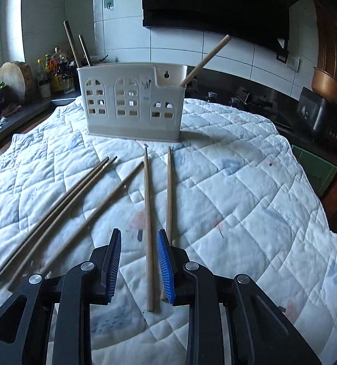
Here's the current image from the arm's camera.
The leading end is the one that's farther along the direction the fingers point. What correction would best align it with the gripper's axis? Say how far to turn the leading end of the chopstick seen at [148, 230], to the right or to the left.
Turn it 1° to the left.
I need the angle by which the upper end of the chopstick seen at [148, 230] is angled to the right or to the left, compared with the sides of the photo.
2° to the left.
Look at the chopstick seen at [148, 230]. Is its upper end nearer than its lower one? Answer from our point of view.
No.
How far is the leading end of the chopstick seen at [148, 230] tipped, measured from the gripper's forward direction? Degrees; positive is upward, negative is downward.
32
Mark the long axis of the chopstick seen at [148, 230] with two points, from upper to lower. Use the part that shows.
[145, 147] and [150, 311]
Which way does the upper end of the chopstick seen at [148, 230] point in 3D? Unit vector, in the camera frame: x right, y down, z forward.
x=-0.12, y=-0.69, z=0.71
